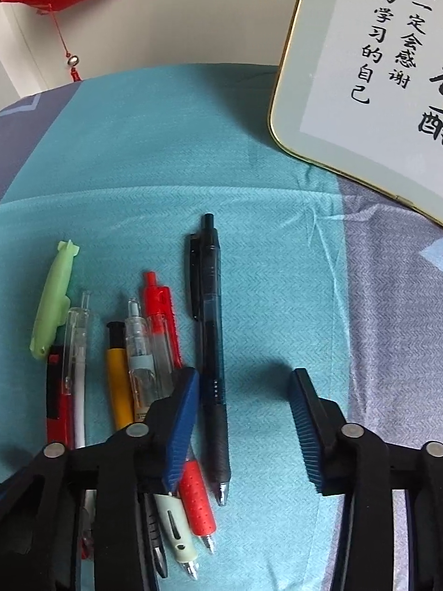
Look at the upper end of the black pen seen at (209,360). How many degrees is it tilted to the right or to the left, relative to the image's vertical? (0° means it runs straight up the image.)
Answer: 4° left.
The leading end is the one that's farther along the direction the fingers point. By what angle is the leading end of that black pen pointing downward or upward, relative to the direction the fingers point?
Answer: 56° up.
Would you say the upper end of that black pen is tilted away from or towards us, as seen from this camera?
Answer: Away.
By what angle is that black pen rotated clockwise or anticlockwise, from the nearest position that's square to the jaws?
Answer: 7° anticlockwise.
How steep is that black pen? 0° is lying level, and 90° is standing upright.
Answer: 1°.
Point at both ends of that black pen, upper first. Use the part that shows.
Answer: (202,213) and (224,505)
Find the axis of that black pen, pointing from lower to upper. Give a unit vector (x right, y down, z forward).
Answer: x=-0.07, y=-0.93, z=0.35
